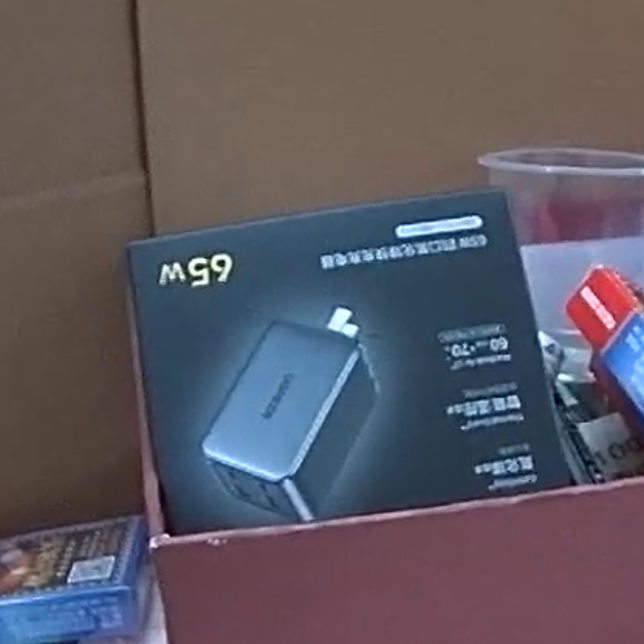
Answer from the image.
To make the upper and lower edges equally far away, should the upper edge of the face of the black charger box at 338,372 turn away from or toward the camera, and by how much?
turn it toward the camera by 17 degrees
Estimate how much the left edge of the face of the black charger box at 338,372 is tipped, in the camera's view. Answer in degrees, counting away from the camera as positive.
-3
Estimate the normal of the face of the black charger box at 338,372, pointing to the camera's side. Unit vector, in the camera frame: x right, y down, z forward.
(0.03, -0.34, -0.94)
